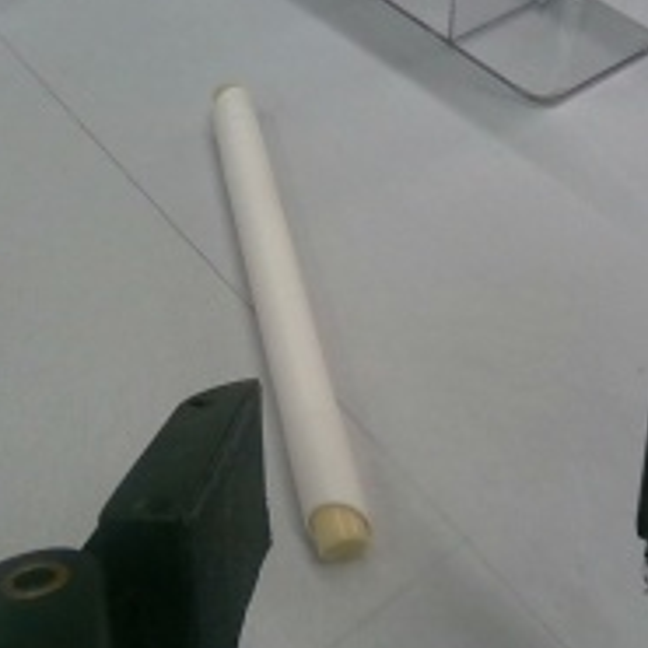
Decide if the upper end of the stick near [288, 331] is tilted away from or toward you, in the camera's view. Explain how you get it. Ends: upper [227, 86]; lower [346, 560]
Axis, lower to upper (right, down, forward): [-0.21, -0.74, 0.64]
Result: away from me
